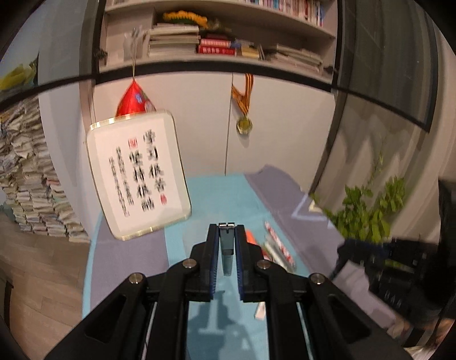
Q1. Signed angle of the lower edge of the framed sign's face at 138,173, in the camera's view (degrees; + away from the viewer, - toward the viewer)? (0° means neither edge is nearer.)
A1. 3

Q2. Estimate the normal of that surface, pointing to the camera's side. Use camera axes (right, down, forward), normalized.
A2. [0.52, 0.10, -0.85]

